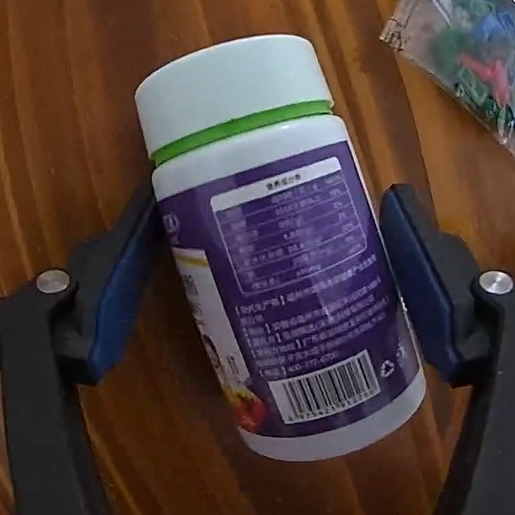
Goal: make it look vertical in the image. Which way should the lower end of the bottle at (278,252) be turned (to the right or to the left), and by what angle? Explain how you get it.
Ends: lower (343,455); upper (219,43)
Result: Turn it left by 17°
